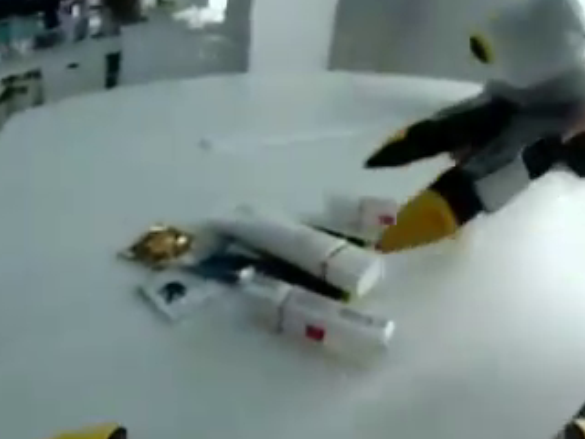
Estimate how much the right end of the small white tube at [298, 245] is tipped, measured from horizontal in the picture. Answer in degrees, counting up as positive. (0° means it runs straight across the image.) -23
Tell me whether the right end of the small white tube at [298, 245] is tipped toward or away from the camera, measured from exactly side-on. toward
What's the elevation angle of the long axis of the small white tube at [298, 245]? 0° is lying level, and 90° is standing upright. 5 deg
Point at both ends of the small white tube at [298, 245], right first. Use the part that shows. [380, 279] and [217, 212]
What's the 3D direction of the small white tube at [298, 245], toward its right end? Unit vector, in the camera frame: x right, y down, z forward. [0.78, 0.29, -0.55]
